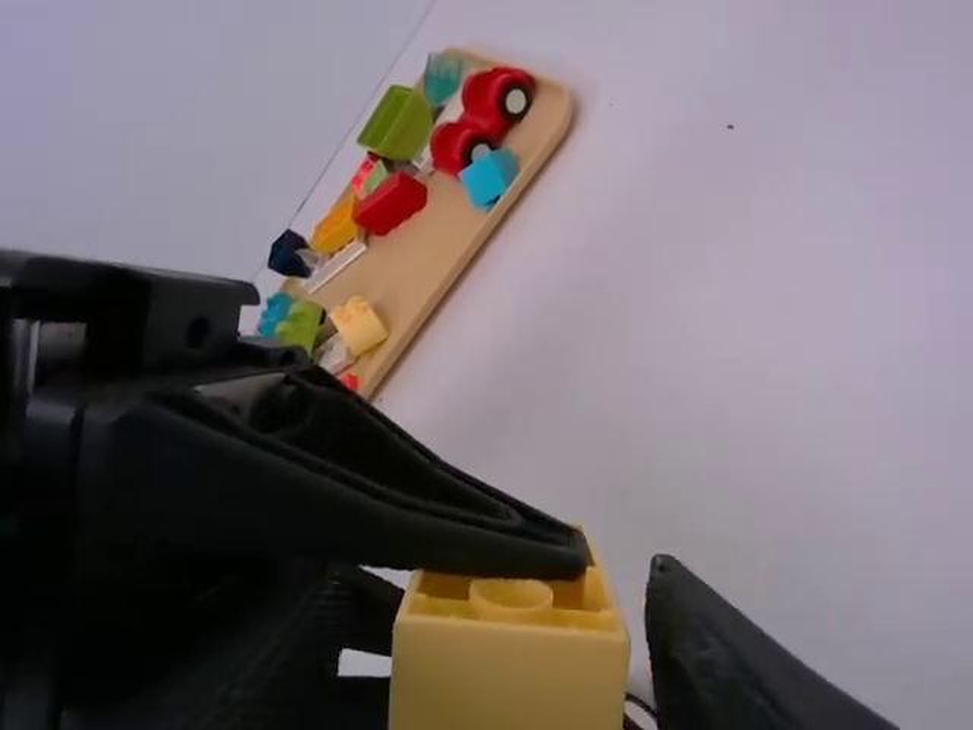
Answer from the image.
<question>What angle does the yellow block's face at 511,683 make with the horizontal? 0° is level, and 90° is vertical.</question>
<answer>38 degrees</answer>
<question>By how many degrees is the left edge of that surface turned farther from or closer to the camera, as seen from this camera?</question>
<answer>8 degrees farther from the camera</answer>
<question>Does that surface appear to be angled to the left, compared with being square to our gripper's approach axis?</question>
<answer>yes</answer>
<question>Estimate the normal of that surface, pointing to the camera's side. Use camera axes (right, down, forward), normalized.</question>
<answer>(-0.16, -0.16, -0.97)</answer>
